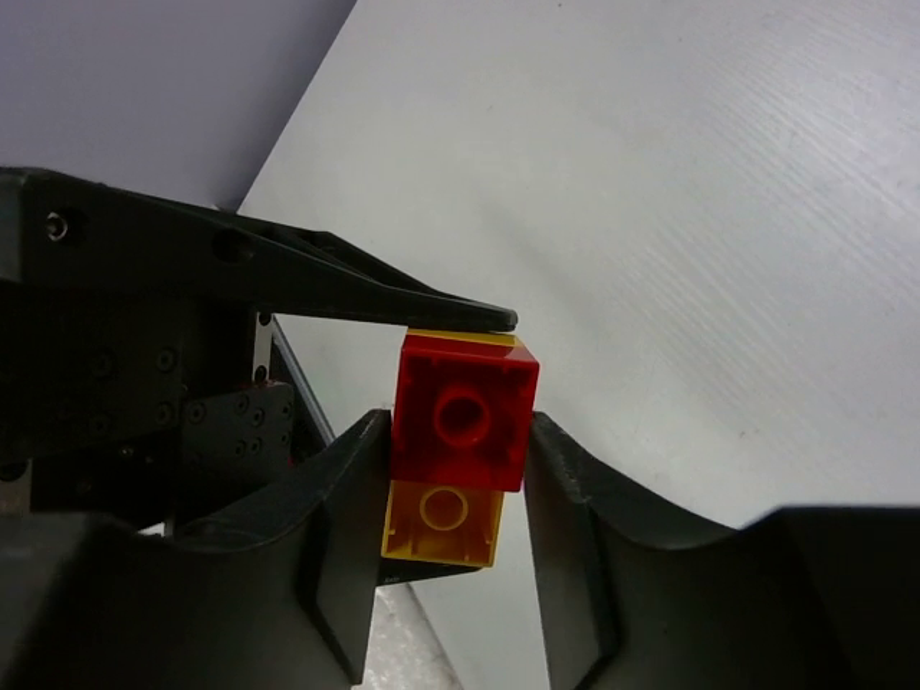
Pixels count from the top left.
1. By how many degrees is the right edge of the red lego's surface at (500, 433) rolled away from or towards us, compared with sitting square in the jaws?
0 deg.
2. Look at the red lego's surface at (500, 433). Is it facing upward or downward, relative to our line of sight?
Down.
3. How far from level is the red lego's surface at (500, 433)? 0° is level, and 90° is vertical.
41 deg.
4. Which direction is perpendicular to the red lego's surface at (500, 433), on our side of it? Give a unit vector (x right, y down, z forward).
[0.00, 0.19, -0.98]
